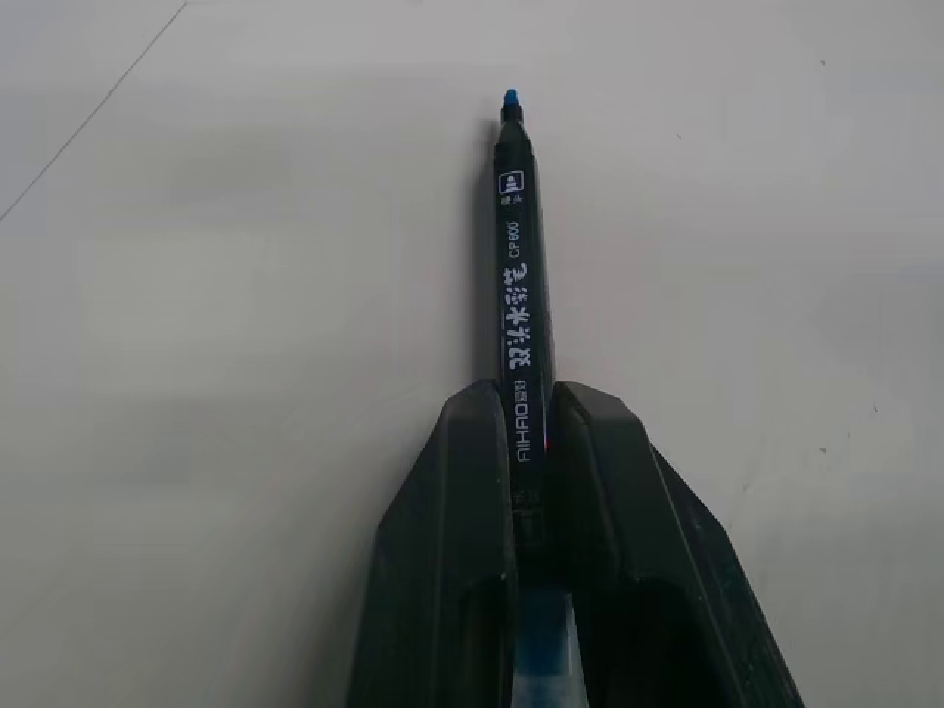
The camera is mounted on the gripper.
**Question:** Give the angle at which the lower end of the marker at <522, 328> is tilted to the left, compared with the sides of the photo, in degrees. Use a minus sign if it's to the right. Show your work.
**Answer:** Ends: lower <532, 561>; upper <511, 89>
Result: -3

